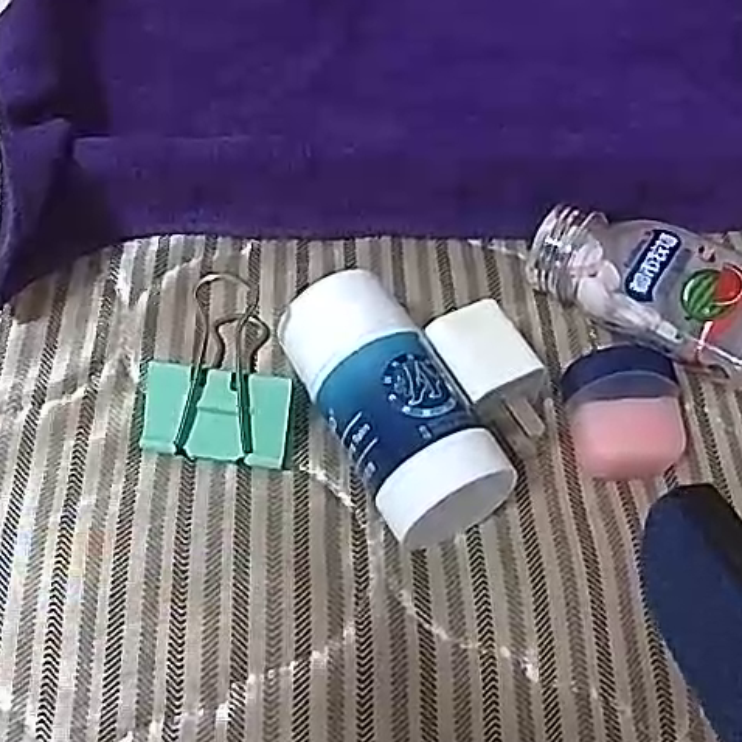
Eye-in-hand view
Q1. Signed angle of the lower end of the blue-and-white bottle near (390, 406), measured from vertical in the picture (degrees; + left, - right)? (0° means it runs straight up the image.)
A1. -29

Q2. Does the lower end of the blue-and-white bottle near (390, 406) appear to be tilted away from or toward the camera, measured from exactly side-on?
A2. Toward

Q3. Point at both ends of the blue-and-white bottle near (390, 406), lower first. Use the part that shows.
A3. (460, 533) and (320, 280)

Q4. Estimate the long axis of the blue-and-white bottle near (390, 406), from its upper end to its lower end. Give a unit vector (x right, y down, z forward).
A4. x=0.44, y=0.78, z=-0.44

